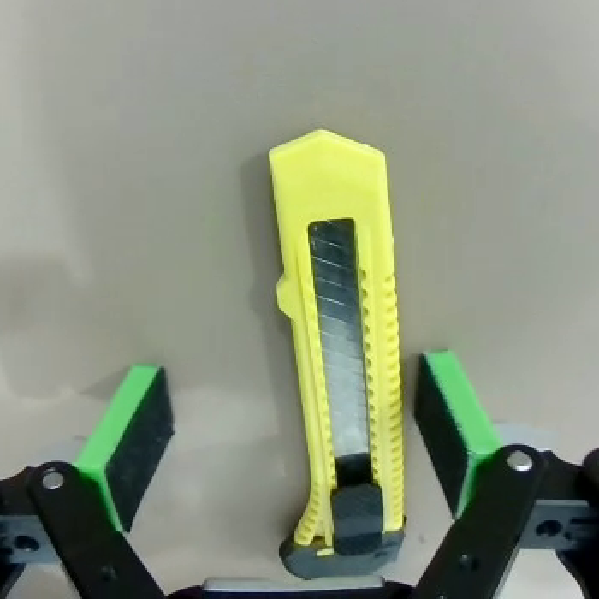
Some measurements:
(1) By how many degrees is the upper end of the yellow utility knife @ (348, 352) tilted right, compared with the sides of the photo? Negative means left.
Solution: -5
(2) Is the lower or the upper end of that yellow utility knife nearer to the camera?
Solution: Upper.
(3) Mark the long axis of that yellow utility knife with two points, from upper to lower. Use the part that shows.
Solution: (327, 130) and (364, 574)
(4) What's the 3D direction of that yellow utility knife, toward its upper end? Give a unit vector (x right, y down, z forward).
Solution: (-0.11, -0.84, -0.52)
